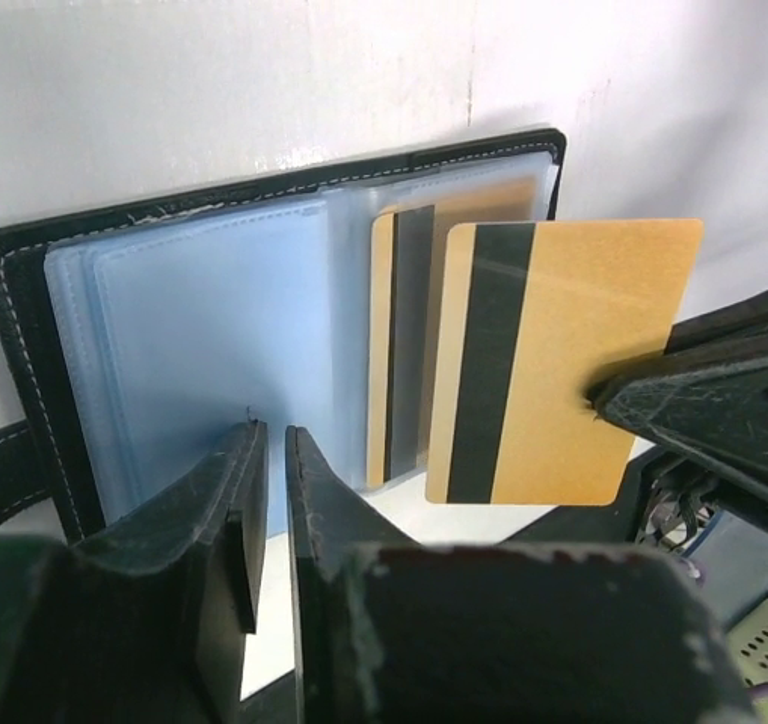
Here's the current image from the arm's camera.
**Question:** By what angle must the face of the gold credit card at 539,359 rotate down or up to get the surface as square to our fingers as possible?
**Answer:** Turn it down by 21 deg.

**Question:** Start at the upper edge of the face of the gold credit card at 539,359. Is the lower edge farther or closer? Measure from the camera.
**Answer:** Farther.

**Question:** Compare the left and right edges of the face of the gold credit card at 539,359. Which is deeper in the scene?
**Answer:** Right.

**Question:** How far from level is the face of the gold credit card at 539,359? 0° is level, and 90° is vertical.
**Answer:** 33 deg.

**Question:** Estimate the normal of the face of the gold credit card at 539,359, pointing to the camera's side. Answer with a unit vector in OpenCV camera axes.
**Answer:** (0.08, 0.50, -0.86)

